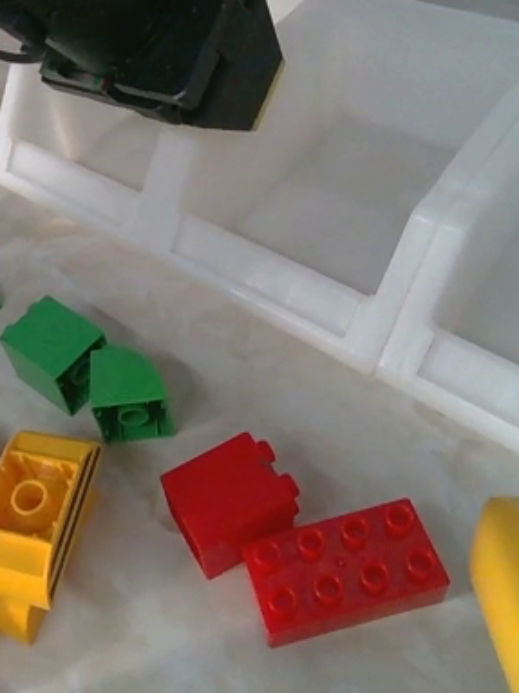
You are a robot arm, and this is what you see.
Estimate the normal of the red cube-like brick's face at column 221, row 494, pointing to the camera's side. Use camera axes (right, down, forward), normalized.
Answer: (-0.03, -0.57, -0.82)
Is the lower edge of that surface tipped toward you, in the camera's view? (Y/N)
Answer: Y
